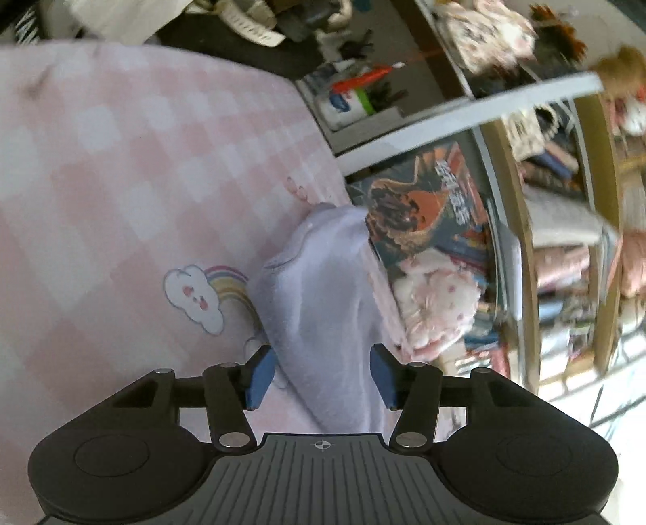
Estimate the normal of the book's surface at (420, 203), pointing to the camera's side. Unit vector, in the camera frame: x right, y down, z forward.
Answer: [-0.05, 0.17, -0.98]
